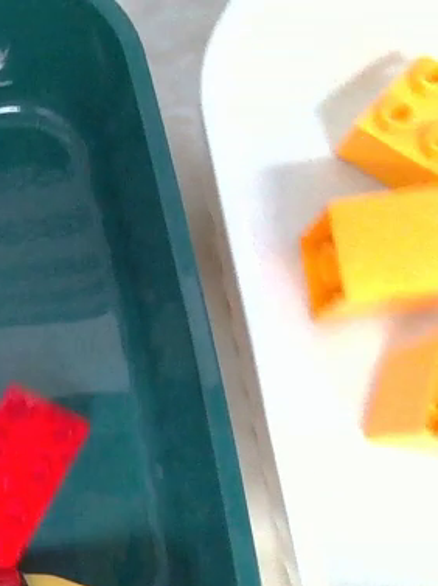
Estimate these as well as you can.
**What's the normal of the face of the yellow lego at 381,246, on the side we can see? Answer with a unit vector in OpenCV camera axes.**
x=0.19, y=-0.30, z=-0.93

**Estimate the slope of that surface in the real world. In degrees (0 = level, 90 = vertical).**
1 deg.

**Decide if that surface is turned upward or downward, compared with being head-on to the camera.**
Up.

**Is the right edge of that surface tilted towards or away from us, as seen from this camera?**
Away.

